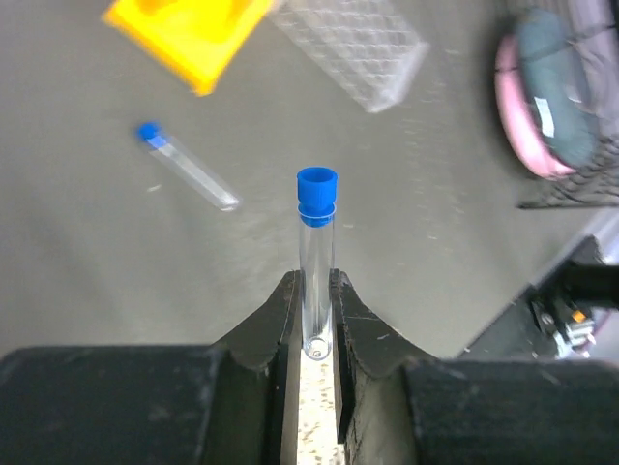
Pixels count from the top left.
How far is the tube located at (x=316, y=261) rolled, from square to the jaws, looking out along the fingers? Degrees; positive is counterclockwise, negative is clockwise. -1
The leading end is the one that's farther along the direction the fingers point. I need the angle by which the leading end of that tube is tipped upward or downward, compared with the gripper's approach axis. Up by 74 deg
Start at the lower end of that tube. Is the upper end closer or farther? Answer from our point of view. Closer
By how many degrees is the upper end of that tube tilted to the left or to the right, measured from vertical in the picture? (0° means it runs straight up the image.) 0 deg
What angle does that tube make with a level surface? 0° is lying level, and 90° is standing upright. 31 deg
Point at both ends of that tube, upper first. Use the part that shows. (x=317, y=167) and (x=316, y=359)
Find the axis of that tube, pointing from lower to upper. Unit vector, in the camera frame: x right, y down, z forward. [-0.01, -0.83, -0.56]
